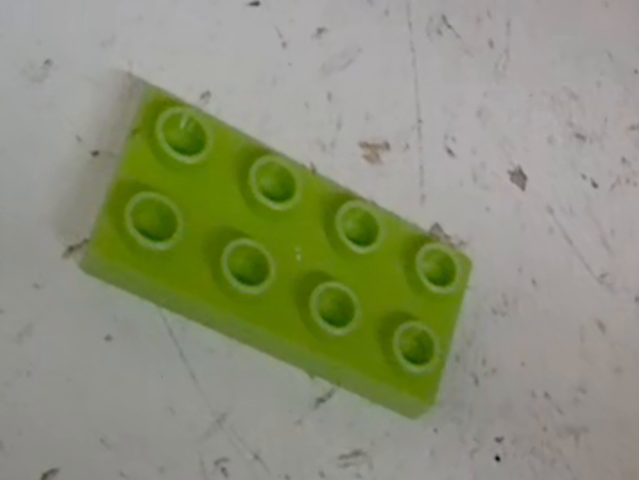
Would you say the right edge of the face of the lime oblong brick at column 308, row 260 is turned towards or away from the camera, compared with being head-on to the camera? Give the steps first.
Normal (right, down, forward): (0.28, -0.35, -0.89)
Result: Away from the camera.
